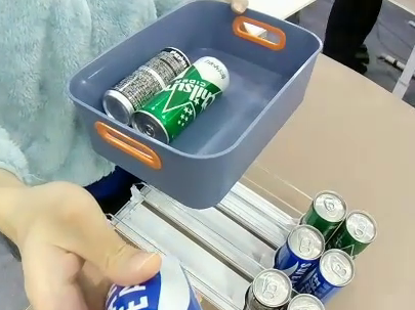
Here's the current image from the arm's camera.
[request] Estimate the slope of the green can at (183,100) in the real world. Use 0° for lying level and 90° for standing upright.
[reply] 1 degree
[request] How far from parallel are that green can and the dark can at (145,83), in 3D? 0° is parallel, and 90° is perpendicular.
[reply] 2 degrees
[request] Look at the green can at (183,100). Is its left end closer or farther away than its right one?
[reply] Closer
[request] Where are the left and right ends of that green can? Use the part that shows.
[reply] (144,137) and (222,63)
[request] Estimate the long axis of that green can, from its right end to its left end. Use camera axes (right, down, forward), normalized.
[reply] [-0.57, 0.64, -0.52]
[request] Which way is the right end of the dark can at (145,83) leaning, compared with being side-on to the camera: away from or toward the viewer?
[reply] Away
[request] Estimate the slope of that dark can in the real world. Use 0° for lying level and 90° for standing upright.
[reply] 1 degree
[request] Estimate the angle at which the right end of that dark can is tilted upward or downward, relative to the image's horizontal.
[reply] 39 degrees up
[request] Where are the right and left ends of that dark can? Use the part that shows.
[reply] (184,53) and (108,115)
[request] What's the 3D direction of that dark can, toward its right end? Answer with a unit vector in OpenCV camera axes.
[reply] [0.56, -0.62, 0.55]
